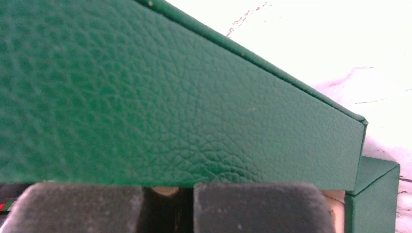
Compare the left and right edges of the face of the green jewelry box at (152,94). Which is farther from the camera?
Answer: Right.
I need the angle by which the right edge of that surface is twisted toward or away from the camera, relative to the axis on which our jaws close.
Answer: Away by 31°.
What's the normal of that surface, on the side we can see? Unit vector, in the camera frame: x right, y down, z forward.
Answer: [0.50, 0.07, -0.86]
